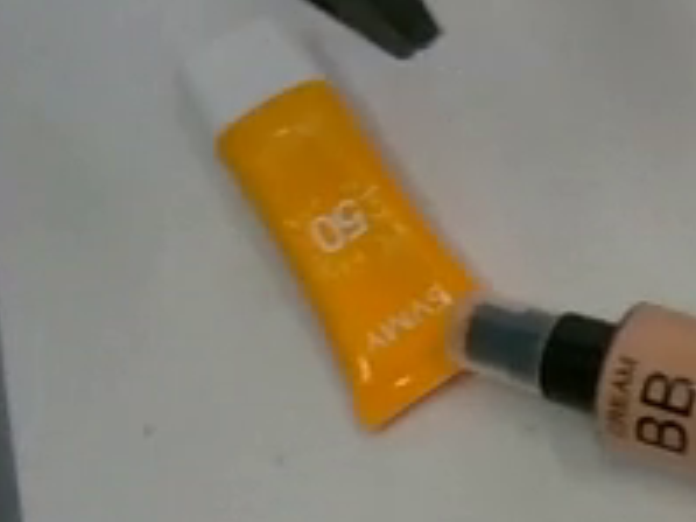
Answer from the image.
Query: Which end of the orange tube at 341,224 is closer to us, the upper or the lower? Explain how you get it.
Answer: Ends: upper 234,32; lower 439,398
Axis, lower to upper (right, down, forward): x=-0.40, y=-0.76, z=0.52
Result: Lower.
